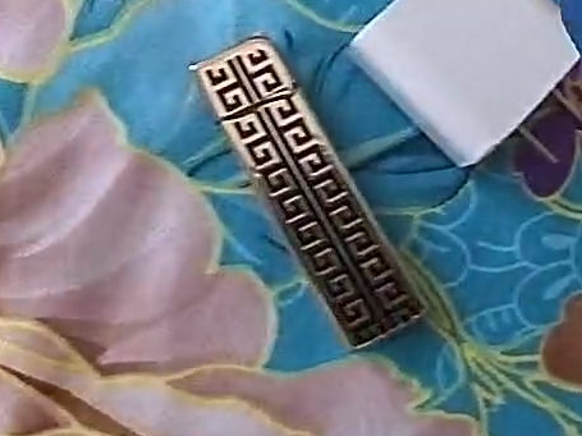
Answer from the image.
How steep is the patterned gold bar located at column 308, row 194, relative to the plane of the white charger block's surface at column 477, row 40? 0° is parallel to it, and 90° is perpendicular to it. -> 1 degree.
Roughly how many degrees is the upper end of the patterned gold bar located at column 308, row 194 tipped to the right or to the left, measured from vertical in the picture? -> 32 degrees left.
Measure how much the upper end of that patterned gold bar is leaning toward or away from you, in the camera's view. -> 2 degrees toward.
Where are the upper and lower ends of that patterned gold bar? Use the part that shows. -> column 223, row 51 and column 397, row 332
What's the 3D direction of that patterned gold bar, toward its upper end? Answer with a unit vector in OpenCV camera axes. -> (-0.49, -0.87, -0.04)
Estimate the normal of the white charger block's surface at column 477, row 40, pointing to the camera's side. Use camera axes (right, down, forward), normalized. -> (0.02, 0.05, -1.00)
